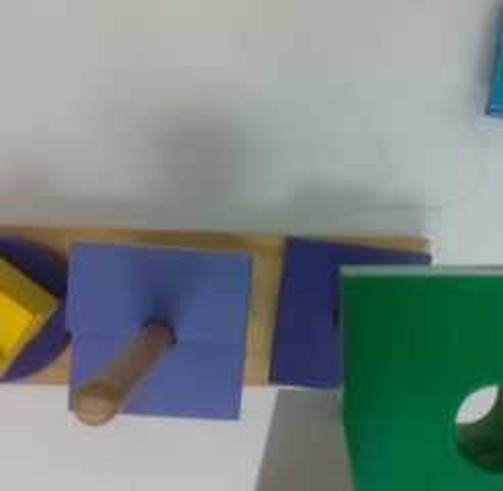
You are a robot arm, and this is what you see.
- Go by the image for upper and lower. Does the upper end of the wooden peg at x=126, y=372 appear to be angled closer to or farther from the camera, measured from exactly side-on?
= farther from the camera
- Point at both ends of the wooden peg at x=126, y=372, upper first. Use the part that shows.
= x=167, y=326 and x=81, y=421
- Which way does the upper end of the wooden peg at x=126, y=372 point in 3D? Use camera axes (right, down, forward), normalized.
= (0.07, -0.09, 0.99)
